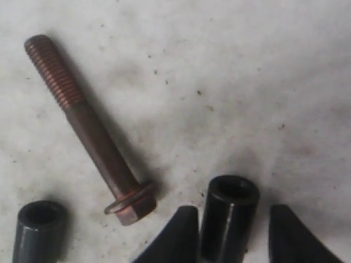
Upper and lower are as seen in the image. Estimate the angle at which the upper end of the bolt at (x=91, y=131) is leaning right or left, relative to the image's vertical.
32° left
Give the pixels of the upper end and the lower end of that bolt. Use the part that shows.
(x=32, y=37) and (x=143, y=216)
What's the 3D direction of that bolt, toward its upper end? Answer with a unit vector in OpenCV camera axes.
x=-0.51, y=-0.86, z=0.01
